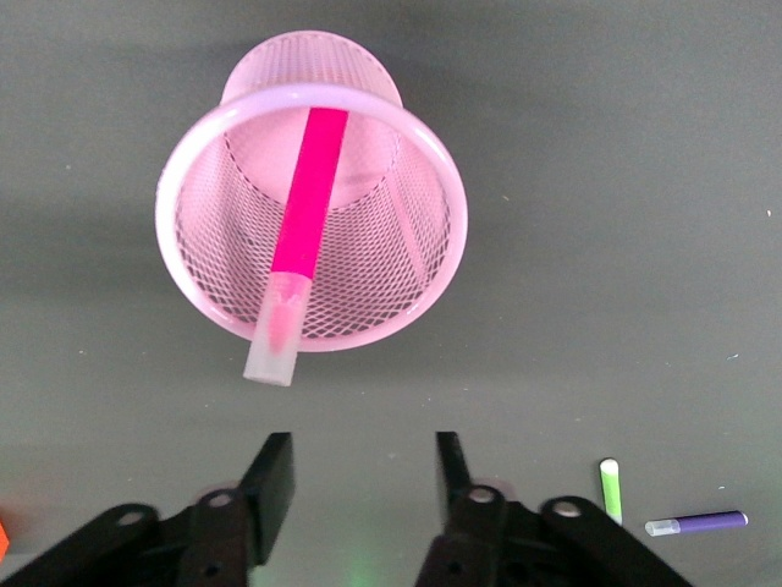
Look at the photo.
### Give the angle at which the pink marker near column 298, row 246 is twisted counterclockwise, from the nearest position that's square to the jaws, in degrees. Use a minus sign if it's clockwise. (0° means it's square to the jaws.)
-11

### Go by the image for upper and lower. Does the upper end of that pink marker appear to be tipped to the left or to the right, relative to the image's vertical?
right

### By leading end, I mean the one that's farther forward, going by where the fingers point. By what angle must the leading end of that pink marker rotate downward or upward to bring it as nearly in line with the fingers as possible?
turn it down by 69°

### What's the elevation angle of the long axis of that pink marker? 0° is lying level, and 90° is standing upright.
51°

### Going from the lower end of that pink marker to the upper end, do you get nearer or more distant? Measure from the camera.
more distant

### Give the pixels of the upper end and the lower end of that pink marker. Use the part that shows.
column 331, row 107 and column 266, row 382

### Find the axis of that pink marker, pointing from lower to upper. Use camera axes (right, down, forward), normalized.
x=0.16, y=-0.94, z=0.29

